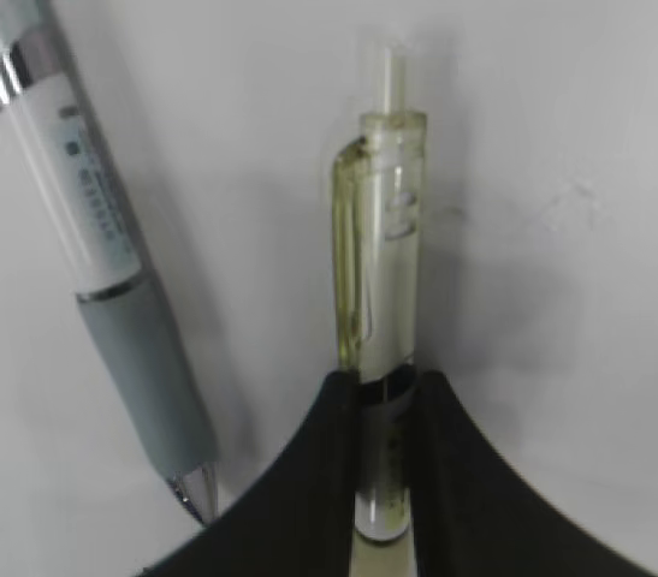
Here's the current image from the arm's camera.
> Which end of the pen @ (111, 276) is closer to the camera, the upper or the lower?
The upper end.
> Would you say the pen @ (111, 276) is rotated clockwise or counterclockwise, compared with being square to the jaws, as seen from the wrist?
CCW.
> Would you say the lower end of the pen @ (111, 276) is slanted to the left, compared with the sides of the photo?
Nope.
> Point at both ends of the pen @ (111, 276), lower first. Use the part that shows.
(211, 521) and (0, 0)
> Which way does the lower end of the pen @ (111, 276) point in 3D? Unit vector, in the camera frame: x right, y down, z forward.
x=0.26, y=0.91, z=0.32
